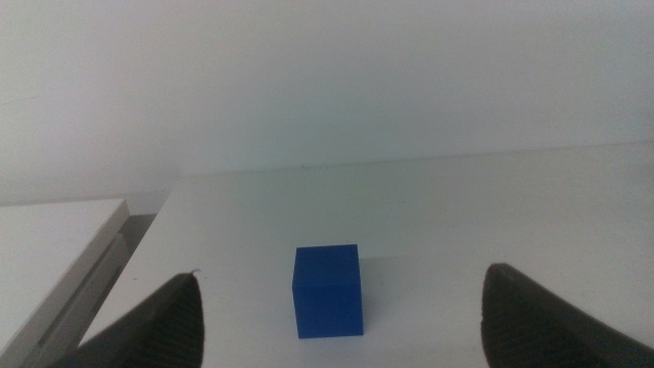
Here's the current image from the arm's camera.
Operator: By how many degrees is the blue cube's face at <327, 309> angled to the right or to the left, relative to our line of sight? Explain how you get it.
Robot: Normal (right, down, forward): (0.01, 0.44, -0.90)
Result: 1 deg to the right
